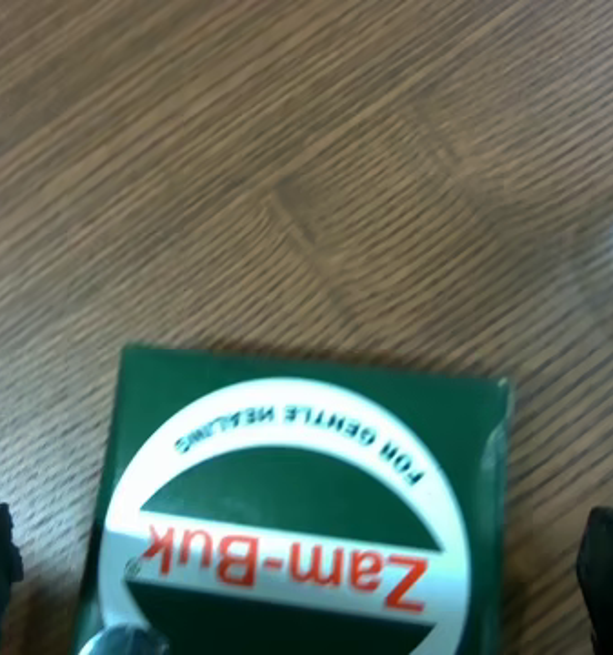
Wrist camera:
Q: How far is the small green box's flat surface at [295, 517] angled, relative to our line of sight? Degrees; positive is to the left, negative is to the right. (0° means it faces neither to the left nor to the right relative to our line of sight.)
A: 5
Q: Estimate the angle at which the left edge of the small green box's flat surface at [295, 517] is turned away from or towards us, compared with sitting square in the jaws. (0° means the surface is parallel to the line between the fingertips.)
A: Away by 4°
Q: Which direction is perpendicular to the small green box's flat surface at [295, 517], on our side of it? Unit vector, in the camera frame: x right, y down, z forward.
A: [-0.06, -0.23, -0.97]
